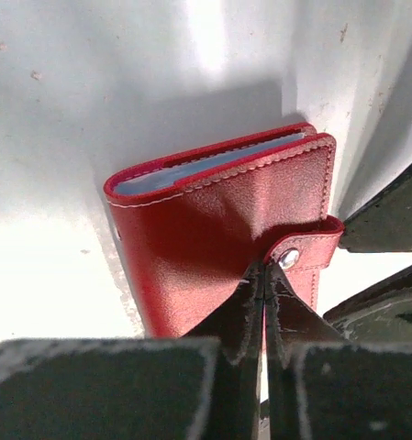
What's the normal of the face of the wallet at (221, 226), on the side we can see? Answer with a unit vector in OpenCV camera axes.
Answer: (0.43, 0.51, -0.74)
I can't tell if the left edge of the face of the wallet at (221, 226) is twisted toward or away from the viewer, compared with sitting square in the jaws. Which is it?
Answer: toward
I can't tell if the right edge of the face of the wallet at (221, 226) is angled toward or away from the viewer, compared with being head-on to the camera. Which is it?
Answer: away
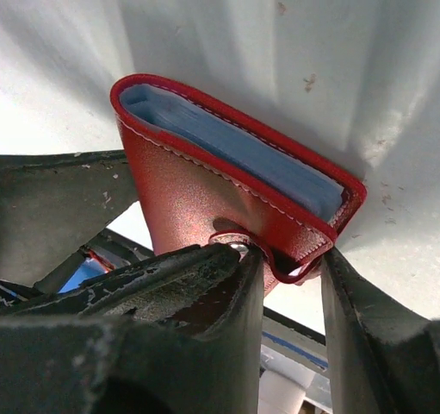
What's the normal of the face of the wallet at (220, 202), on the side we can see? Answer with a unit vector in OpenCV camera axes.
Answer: (-0.49, 0.72, -0.49)
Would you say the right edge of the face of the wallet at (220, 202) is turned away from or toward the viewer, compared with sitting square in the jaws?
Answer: toward
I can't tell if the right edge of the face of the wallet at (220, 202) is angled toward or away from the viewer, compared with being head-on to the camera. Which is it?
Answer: toward
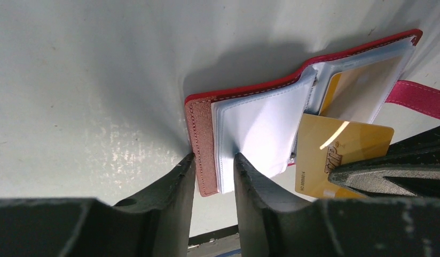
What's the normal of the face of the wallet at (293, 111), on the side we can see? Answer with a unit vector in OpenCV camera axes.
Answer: (0.37, 0.65, -0.67)
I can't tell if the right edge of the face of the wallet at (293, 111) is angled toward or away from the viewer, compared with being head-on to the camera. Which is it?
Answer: away
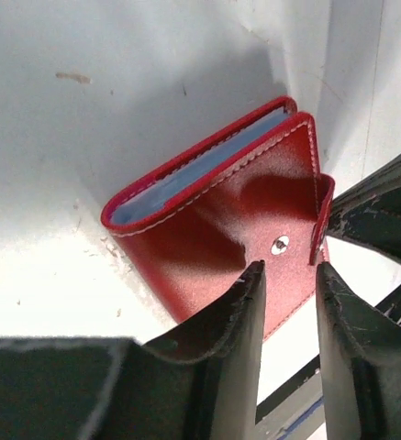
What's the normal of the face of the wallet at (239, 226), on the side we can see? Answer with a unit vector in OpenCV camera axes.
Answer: (0.48, 0.50, -0.72)
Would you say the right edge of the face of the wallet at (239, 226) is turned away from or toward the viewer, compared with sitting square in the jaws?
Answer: away
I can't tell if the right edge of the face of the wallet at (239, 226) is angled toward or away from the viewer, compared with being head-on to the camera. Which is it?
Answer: away
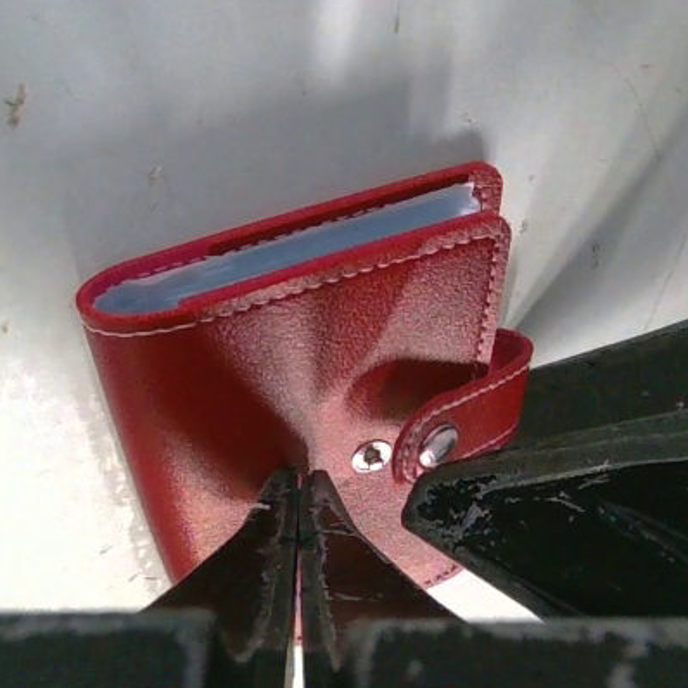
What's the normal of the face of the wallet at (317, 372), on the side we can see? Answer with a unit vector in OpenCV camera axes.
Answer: (0.46, 0.51, -0.73)
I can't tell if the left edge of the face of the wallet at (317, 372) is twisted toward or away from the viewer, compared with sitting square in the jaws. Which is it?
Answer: toward
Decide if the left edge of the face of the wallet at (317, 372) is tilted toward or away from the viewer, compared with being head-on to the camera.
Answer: toward
